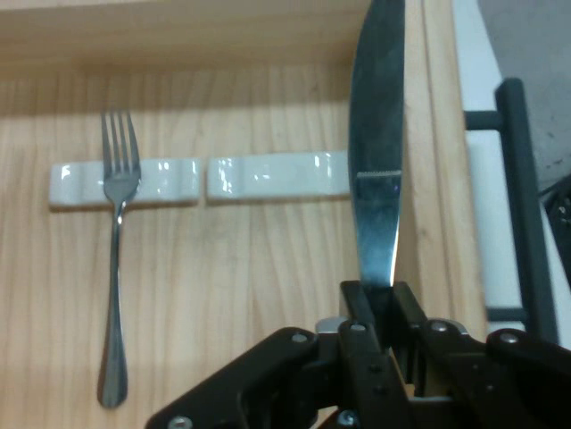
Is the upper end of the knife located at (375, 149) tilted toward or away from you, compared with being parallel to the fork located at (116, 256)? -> toward me
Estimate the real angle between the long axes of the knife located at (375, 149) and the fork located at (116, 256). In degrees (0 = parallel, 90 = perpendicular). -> 18 degrees
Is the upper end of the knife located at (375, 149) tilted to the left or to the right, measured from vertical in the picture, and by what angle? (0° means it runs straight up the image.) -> to the left by 1 degree
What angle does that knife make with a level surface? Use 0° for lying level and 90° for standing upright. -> 22 degrees
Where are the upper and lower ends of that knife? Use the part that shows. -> (373, 0) and (377, 287)
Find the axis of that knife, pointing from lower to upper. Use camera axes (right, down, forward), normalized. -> x=-0.04, y=-0.99, z=-0.14
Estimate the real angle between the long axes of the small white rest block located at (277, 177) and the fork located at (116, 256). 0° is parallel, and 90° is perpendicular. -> 88 degrees
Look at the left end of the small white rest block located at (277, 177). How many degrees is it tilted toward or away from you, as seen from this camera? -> away from me by 4 degrees
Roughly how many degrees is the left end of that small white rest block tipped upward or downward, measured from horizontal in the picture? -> downward by 4 degrees
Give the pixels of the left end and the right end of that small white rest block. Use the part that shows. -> (207, 181) and (347, 172)
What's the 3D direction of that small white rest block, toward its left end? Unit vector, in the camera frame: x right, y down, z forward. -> x=-1.00, y=0.06, z=0.06
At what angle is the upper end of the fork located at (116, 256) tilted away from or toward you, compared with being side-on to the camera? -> away from me by 6 degrees
